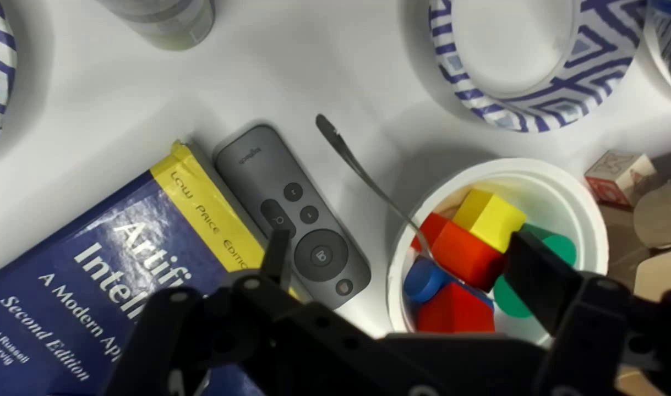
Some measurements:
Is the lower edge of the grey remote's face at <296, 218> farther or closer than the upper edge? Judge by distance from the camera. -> Farther
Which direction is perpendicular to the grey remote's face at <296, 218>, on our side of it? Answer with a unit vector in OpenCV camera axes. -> x=0.24, y=0.17, z=-0.95
